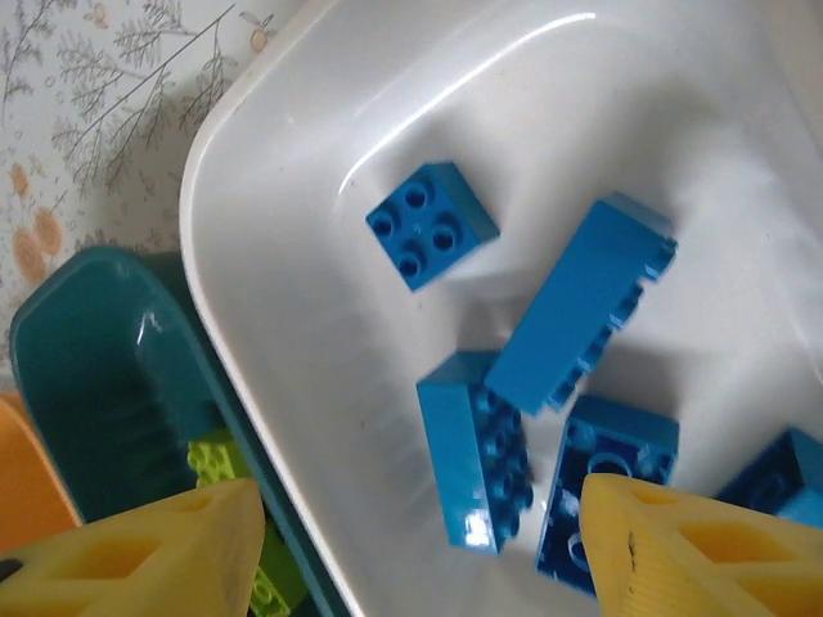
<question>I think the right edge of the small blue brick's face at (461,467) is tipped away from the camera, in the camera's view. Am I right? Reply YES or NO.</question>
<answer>NO</answer>
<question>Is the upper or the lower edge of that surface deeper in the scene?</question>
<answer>The lower edge</answer>
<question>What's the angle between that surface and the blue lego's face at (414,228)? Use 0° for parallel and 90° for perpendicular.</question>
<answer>4 degrees</answer>
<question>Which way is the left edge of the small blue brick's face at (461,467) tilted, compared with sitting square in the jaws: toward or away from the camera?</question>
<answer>Away from the camera</answer>
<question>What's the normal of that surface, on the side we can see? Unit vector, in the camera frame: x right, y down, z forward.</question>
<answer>(-0.47, 0.27, -0.84)</answer>
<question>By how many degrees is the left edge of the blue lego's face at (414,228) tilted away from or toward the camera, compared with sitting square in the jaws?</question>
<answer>24 degrees away from the camera</answer>
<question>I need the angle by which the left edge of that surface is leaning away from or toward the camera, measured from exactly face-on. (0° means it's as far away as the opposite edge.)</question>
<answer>24 degrees away from the camera</answer>
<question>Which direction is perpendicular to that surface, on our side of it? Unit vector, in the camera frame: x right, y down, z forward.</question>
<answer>(-0.41, 0.26, -0.88)</answer>
